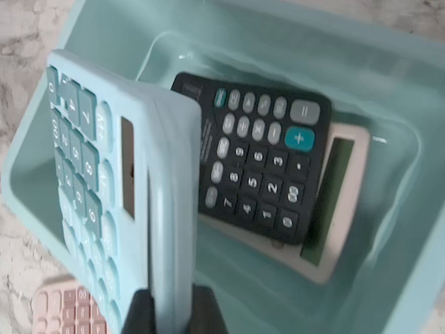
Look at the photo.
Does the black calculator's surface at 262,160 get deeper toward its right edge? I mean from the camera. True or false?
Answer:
false
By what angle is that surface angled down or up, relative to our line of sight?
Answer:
up by 4 deg
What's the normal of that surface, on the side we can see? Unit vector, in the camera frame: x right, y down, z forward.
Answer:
[-0.33, -0.05, -0.94]
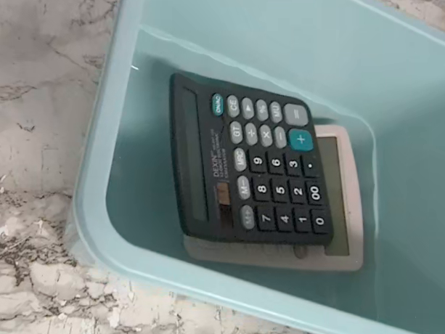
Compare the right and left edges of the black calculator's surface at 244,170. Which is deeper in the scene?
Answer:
right
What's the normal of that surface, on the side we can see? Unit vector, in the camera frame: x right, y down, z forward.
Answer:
[0.52, -0.24, -0.82]
